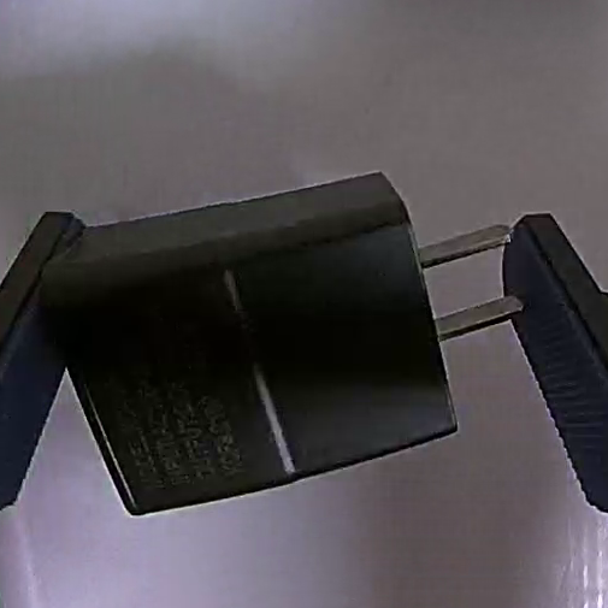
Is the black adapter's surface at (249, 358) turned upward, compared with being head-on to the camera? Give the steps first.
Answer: Normal (right, down, forward): x=0.09, y=0.25, z=-0.96
Result: nope
